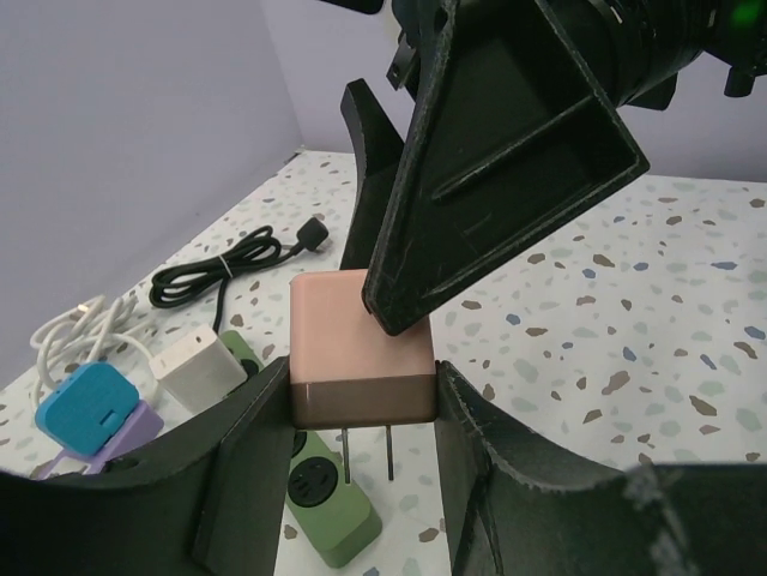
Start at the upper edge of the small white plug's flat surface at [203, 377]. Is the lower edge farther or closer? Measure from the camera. Farther.
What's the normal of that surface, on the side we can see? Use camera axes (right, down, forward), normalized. [0.57, 0.42, -0.70]
